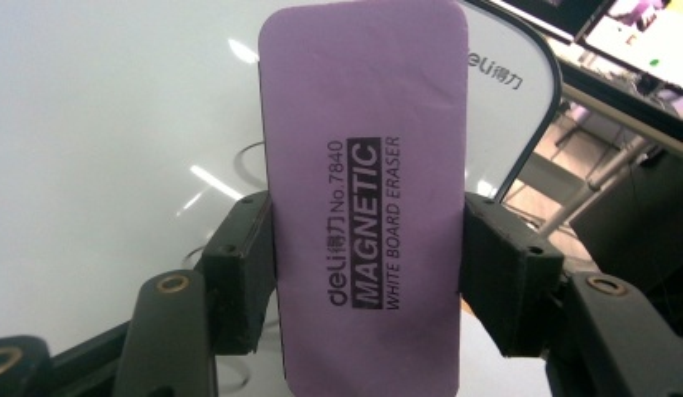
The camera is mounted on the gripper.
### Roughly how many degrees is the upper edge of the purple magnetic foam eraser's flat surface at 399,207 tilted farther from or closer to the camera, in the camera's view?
closer to the camera by 12 deg

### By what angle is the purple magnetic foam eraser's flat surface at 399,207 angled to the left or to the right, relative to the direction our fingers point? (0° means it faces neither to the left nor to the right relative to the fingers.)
to the left by 5 deg

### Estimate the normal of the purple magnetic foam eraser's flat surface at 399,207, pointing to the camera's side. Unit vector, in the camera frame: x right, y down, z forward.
[-0.06, 0.18, -0.98]

